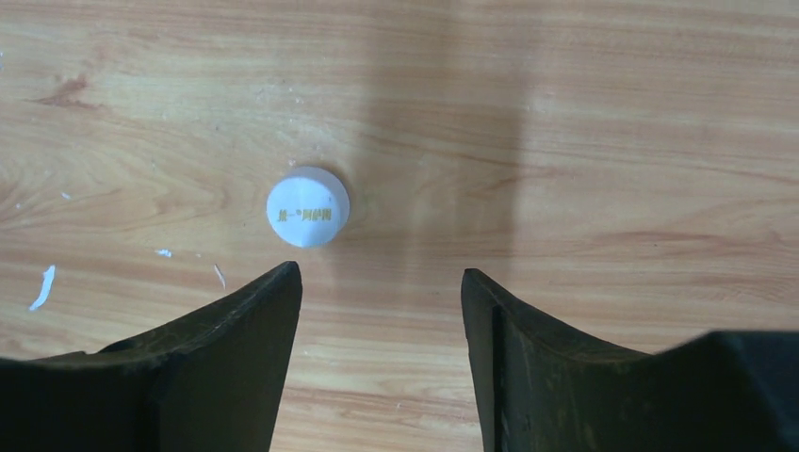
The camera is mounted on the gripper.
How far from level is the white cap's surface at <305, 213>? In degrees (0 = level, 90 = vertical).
3°
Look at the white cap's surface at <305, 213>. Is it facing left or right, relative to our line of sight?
left
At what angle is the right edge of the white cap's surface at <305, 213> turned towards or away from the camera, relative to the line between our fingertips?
4° towards
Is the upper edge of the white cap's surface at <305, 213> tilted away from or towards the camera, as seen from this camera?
towards
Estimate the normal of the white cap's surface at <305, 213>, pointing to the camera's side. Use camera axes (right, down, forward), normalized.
x=-0.08, y=0.35, z=-0.93
